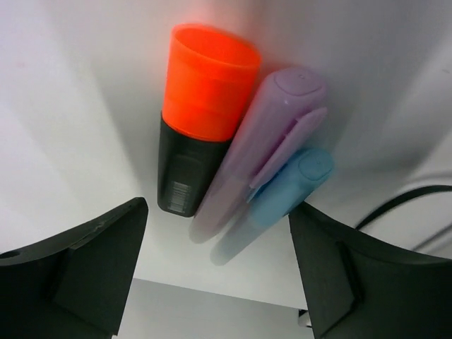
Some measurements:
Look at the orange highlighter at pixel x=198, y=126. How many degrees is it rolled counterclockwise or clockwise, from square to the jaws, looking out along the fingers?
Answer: 16° clockwise.
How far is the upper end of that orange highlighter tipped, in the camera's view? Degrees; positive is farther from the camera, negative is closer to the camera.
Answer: -47
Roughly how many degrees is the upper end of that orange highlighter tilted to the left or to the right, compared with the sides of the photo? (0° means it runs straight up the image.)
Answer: 15° to the right.
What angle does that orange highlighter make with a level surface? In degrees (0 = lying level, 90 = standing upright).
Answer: 4°.
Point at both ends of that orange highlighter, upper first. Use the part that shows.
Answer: x=223, y=30 and x=174, y=214
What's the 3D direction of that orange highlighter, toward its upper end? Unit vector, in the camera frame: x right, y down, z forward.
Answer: [0.27, -0.61, -0.74]
